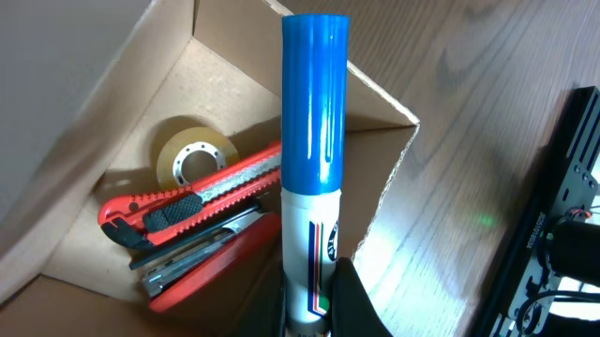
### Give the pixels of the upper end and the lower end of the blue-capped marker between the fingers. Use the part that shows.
x=315, y=15 and x=308, y=335

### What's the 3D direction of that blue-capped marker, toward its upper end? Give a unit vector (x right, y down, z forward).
[0.01, -0.98, -0.21]

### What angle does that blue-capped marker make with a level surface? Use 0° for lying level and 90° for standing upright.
7°

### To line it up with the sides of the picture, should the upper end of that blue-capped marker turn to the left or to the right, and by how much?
Turn it 1° left

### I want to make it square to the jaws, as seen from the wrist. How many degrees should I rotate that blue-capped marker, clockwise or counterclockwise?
0°

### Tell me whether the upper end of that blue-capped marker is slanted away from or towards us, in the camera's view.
Towards

